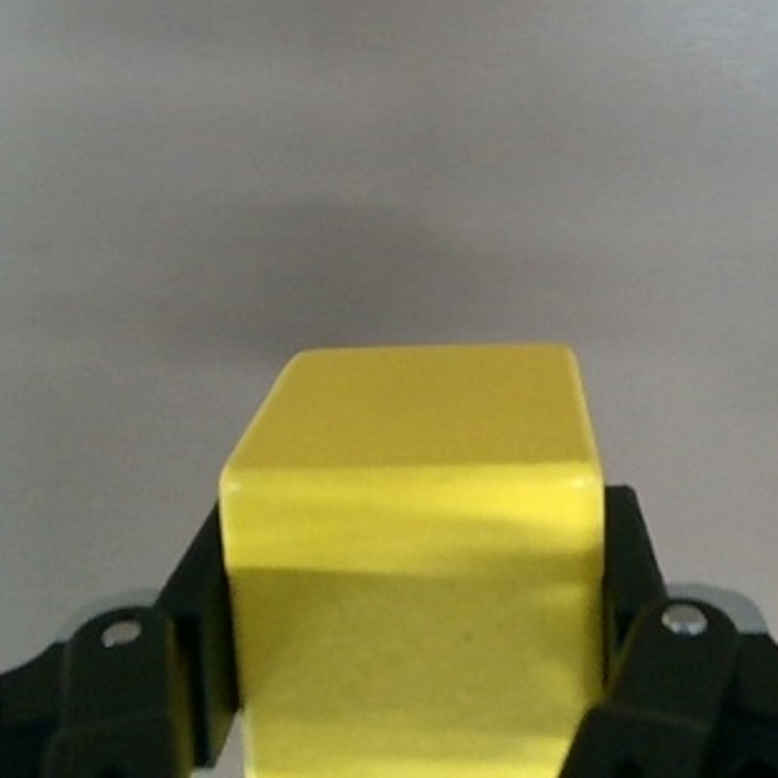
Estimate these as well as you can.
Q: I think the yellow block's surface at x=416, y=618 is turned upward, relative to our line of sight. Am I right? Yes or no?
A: No
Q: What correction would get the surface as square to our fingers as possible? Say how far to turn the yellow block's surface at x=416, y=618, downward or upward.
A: Turn it 1 degree upward
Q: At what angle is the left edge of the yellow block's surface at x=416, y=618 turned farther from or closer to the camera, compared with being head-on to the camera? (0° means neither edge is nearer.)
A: 7 degrees farther from the camera
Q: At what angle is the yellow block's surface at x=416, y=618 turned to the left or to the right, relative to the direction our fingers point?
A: 2 degrees to the left
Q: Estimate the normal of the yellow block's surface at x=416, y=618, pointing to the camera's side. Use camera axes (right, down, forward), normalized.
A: (-0.13, 0.34, -0.93)
